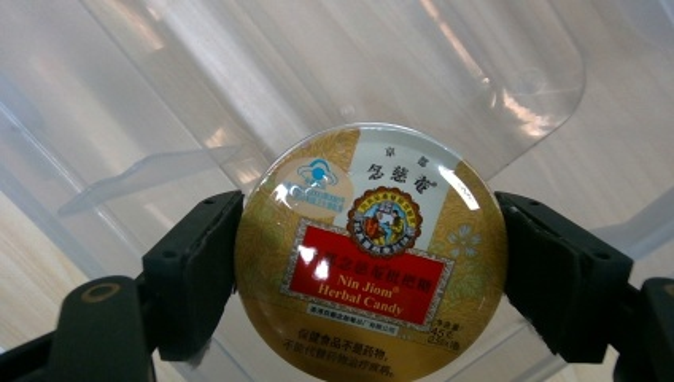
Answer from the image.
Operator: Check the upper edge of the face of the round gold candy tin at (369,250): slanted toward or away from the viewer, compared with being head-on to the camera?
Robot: toward
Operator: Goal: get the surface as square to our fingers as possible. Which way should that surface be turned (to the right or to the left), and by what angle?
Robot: 0°
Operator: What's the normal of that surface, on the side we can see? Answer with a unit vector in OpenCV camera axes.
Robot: [0.01, 0.11, -0.99]
